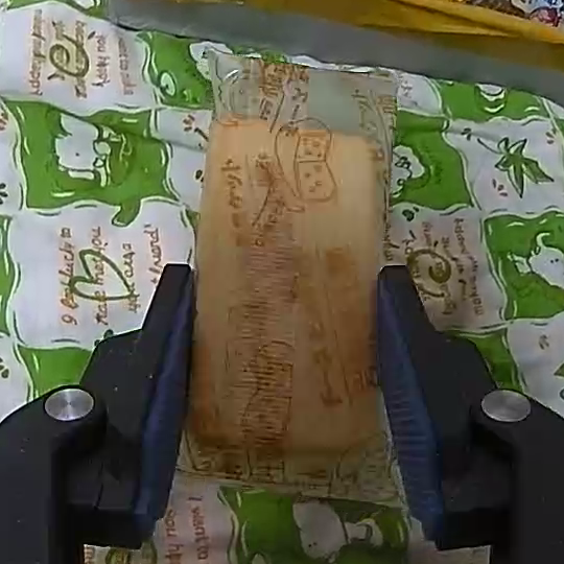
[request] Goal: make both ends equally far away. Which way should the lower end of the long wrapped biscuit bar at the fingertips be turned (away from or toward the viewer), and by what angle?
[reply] Turn it 18 degrees away from the viewer
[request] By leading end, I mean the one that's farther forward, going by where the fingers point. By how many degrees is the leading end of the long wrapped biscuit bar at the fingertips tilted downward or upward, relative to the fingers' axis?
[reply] 44 degrees upward
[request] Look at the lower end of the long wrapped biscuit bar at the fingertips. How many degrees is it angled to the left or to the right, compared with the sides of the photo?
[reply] 4 degrees to the left
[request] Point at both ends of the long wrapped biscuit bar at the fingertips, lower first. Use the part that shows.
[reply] (275, 497) and (309, 59)
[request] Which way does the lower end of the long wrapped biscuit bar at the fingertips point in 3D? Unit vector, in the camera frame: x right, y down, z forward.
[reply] [-0.08, 0.96, -0.26]
